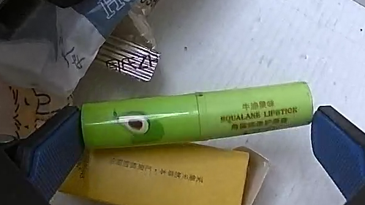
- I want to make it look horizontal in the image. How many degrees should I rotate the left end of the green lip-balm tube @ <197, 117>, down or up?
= turn it 7 deg up
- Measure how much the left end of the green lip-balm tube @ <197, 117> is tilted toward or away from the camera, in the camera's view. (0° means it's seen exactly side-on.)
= 3 deg toward
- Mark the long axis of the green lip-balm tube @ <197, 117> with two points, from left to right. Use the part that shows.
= <81, 129> and <312, 100>
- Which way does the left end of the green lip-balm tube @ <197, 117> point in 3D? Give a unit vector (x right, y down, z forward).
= [-0.99, 0.12, -0.02]
